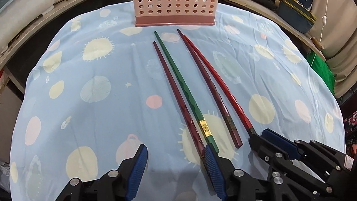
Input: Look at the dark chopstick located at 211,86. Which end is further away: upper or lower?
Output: The upper end
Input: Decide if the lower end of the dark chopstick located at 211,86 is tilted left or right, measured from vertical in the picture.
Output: Right
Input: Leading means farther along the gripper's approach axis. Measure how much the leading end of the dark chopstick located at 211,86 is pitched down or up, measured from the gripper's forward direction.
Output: Up by 46 degrees
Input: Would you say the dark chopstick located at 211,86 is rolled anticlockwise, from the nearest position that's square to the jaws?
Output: Yes
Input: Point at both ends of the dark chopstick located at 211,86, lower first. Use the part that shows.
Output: 240,147 and 177,29
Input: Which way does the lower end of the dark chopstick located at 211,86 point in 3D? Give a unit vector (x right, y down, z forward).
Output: x=0.28, y=0.81, z=-0.51
